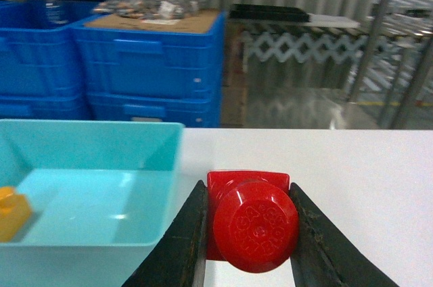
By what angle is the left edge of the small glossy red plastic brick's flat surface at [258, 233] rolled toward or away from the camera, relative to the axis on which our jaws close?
Toward by 2°.
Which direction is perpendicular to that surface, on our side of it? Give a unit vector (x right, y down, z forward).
(0.01, -0.13, -0.99)
